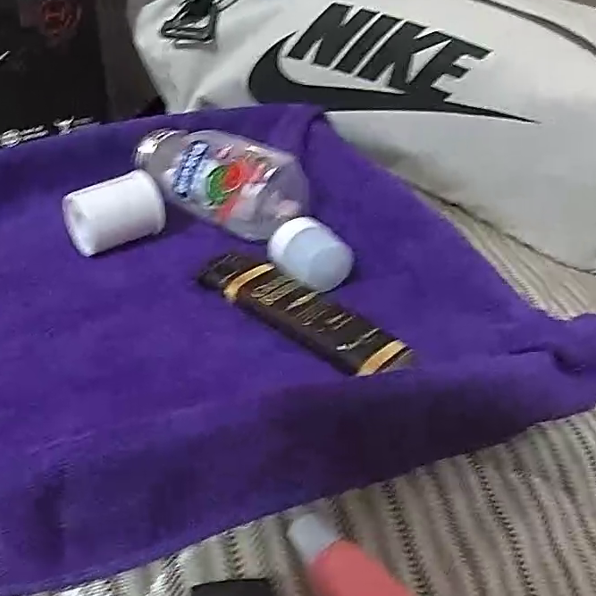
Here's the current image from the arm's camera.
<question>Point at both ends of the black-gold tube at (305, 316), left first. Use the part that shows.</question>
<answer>(205, 262) and (402, 377)</answer>
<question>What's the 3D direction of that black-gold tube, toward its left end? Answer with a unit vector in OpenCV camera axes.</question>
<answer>[-0.77, -0.44, 0.46]</answer>
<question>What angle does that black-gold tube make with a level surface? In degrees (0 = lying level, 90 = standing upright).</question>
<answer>1°</answer>
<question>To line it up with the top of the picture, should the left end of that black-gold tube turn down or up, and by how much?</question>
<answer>turn it 30° down</answer>
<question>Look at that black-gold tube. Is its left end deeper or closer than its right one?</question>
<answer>deeper</answer>
